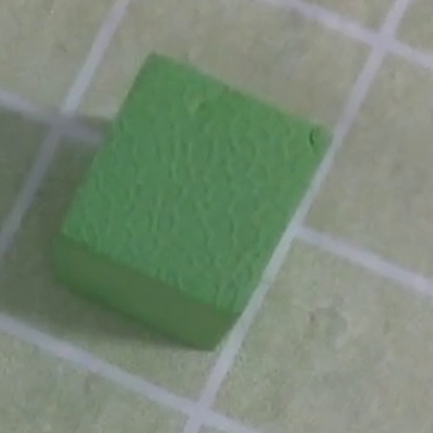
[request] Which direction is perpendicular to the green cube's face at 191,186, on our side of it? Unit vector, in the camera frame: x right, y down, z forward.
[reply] [0.16, -0.30, -0.94]
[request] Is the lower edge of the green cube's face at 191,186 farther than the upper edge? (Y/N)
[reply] N
